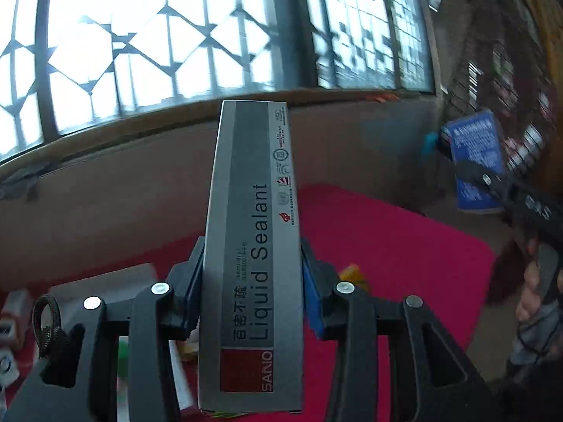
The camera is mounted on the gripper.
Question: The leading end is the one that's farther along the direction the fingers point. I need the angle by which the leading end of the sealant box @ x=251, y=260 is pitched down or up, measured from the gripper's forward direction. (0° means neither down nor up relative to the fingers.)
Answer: Up by 40 degrees.

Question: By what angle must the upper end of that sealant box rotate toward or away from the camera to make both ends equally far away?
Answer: Turn it toward the camera by 26 degrees.

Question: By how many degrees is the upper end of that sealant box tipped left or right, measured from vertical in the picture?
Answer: Right by 1 degree.

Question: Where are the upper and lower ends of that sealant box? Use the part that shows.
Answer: x=254, y=100 and x=249, y=414

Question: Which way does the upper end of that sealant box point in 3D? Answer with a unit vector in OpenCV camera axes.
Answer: x=-0.05, y=-0.89, z=0.46

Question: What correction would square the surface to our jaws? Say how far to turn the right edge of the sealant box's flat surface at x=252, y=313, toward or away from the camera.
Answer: 0 degrees.

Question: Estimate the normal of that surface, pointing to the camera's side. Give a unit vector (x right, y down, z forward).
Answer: x=0.10, y=-0.51, z=-0.85

